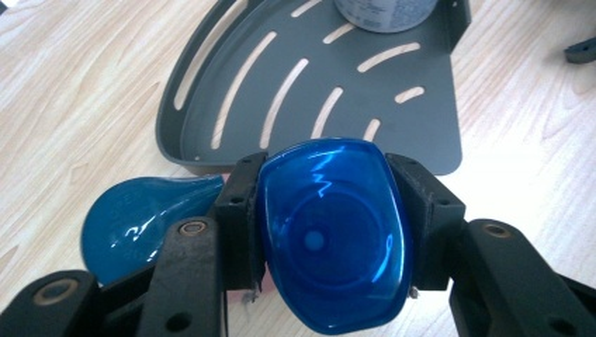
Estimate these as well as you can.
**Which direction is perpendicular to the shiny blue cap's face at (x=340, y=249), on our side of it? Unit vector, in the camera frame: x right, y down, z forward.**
x=-0.09, y=-0.22, z=-0.97

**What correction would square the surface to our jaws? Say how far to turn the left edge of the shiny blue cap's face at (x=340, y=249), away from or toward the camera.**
turn it toward the camera by 5°

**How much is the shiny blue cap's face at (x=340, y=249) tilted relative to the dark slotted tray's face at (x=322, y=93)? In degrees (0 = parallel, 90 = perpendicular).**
1°

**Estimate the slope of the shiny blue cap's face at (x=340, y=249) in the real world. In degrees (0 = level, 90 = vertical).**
1°

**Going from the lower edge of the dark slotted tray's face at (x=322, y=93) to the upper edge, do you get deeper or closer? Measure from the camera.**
deeper

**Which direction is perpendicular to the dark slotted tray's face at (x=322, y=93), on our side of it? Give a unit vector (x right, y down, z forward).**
x=-0.09, y=-0.23, z=-0.97

